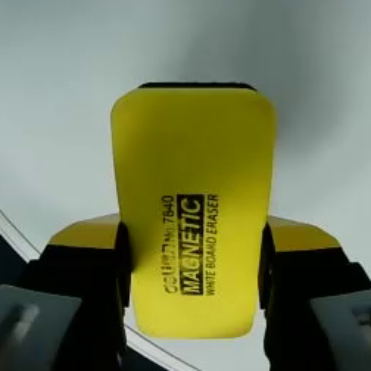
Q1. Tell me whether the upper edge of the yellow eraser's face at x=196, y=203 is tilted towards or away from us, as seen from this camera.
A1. Towards

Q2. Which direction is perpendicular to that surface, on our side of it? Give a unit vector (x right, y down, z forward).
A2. x=-0.03, y=0.36, z=-0.93

